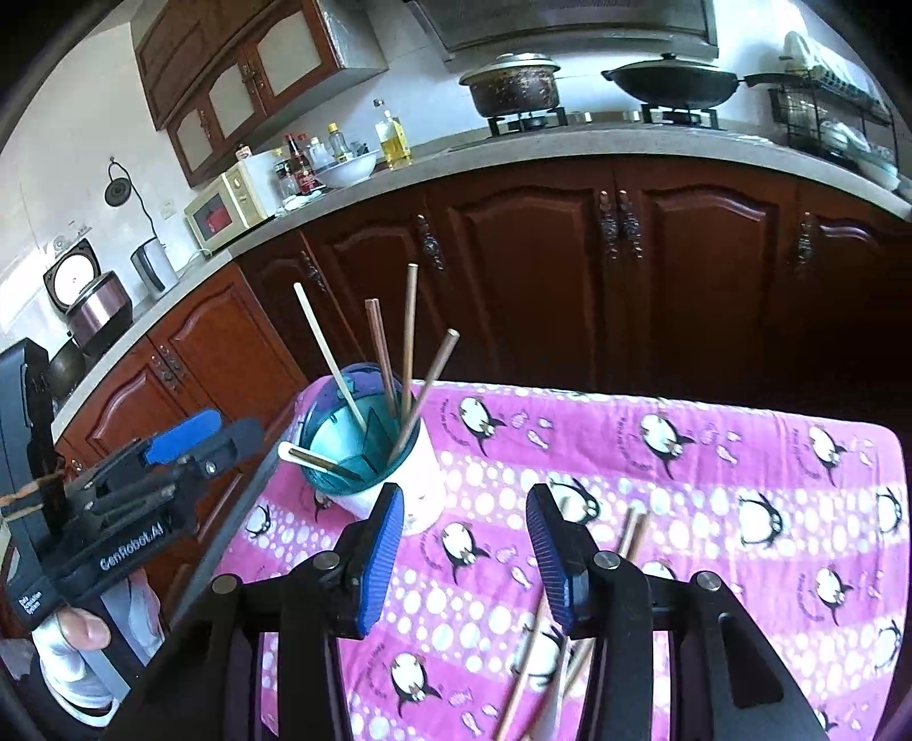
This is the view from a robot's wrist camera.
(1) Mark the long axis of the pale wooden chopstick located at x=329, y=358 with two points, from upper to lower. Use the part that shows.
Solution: x=296, y=282 and x=365, y=432
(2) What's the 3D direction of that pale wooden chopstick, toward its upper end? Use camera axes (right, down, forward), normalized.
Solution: x=-0.33, y=-0.89, z=-0.33
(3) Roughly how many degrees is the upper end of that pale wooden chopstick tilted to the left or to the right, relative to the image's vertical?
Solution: 25° to the left
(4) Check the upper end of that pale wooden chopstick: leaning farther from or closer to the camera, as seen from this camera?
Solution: Closer to the camera
